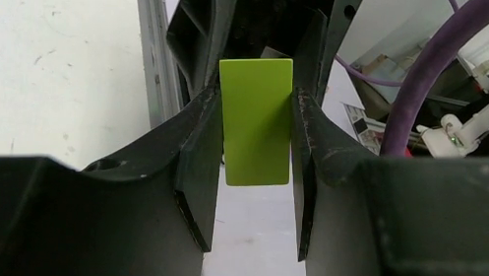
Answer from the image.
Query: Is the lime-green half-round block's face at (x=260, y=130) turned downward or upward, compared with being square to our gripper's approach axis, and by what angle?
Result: up by 35°
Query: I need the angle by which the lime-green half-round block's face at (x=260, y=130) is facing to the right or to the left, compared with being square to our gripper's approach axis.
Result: right by 5°
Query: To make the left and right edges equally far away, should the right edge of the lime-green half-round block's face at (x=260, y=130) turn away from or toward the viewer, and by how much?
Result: turn it toward the viewer by 2°
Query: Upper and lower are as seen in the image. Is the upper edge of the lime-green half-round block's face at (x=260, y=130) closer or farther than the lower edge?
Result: closer
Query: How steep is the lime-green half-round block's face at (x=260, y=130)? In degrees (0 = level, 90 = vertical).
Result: 73°
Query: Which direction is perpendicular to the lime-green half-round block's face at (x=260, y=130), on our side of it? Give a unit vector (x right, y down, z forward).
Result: x=-0.01, y=0.48, z=-0.88
